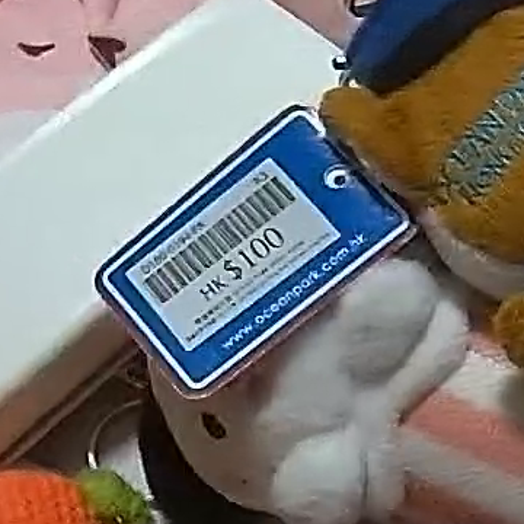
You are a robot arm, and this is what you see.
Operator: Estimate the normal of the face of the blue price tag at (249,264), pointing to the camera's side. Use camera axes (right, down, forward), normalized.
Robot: (-0.23, -0.31, -0.92)
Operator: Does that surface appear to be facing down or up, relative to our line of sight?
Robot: up
